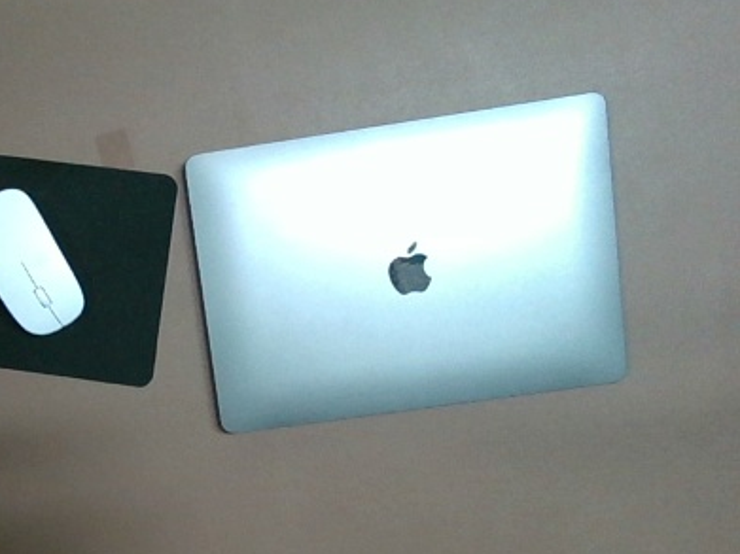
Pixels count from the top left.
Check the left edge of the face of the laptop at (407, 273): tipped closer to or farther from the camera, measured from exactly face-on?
closer
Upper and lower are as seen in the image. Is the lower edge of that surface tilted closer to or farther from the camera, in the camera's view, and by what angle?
0 degrees
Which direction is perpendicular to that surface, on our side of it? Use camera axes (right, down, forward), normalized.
[0.24, 0.00, -0.97]
